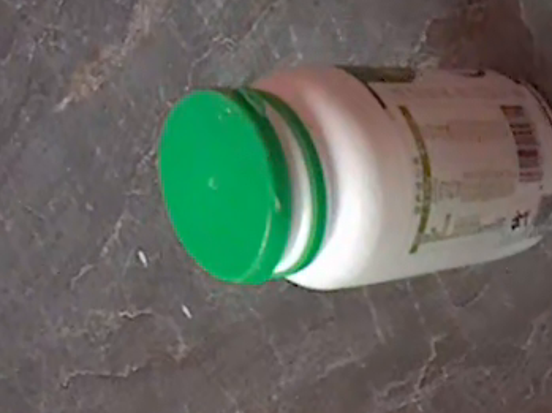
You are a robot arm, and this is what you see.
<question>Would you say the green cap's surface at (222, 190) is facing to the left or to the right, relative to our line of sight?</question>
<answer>Left.</answer>
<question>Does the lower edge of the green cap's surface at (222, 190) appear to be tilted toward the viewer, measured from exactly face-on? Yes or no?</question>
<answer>No.</answer>
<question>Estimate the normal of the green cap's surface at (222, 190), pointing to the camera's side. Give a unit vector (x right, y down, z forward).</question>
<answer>(-0.75, 0.11, -0.66)</answer>
